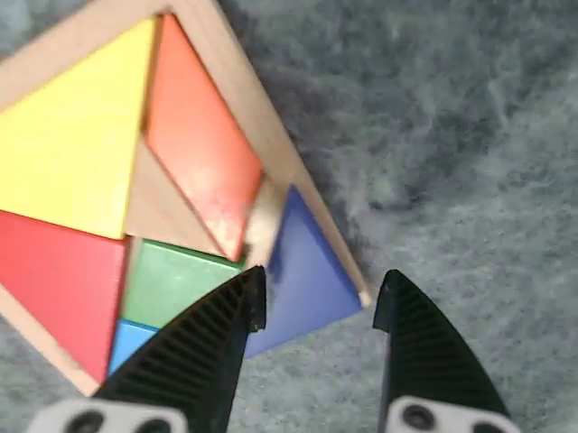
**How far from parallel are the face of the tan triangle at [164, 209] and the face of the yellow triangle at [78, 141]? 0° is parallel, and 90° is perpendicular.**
2 degrees.

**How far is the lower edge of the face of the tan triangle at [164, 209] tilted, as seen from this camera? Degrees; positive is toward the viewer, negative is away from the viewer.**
-27

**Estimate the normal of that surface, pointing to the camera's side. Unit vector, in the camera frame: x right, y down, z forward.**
x=-0.02, y=0.45, z=-0.89

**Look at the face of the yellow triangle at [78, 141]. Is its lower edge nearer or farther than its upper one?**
Farther.

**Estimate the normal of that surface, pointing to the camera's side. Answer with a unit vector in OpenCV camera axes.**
x=-0.05, y=0.42, z=-0.91

